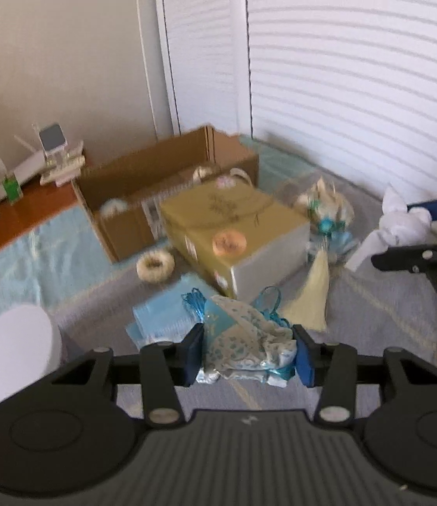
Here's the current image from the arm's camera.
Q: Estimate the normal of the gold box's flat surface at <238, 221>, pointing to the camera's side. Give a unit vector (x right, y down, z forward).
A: x=-0.11, y=-0.70, z=-0.70
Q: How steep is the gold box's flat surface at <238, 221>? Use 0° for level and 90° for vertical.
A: 1 degree
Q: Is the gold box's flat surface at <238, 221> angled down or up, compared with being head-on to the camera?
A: up
